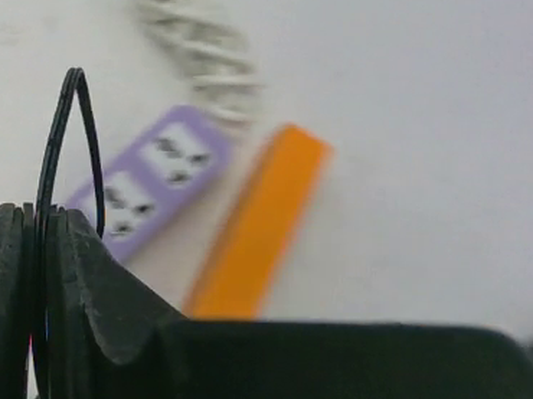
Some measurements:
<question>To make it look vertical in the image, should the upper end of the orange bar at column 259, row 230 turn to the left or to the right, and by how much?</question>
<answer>turn it to the left by 27 degrees</answer>
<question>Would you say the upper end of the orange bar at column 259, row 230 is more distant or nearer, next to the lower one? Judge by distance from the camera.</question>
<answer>more distant</answer>
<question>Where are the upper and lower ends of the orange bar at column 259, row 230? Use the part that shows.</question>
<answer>column 309, row 132 and column 209, row 328</answer>
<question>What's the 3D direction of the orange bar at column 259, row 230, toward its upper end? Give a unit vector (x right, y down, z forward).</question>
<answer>(0.40, -0.79, 0.46)</answer>
